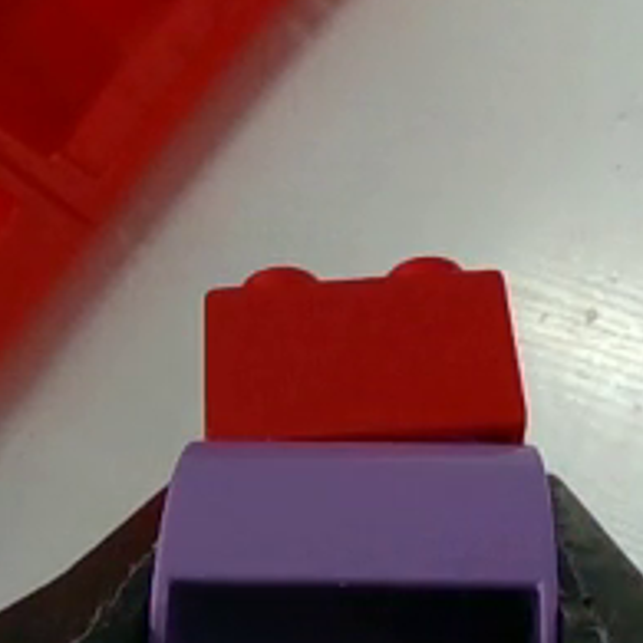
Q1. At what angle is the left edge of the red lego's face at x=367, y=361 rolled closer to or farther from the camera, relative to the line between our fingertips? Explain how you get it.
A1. Normal (right, down, forward): [-0.08, -0.57, -0.82]
Line between the fingertips: [1.00, 0.00, -0.09]
Result: 0 degrees

